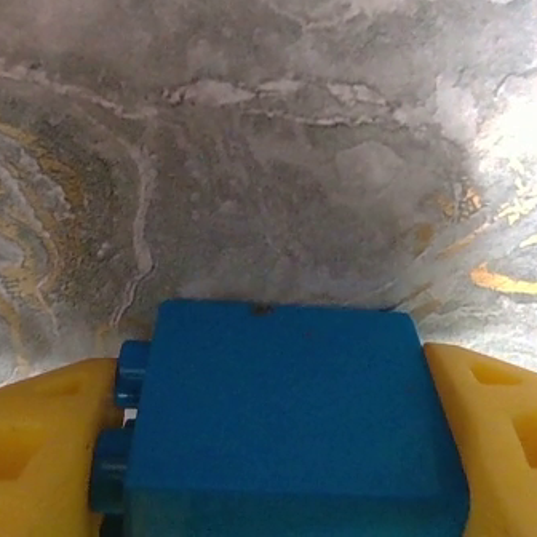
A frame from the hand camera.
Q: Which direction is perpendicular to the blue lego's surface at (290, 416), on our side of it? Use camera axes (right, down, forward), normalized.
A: [0.09, -0.82, -0.56]
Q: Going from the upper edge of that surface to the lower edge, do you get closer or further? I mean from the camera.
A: Closer.
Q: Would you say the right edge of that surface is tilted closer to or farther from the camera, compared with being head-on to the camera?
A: Farther.
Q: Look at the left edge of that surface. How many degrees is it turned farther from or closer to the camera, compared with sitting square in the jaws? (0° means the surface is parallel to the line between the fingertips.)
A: Closer by 5 deg.
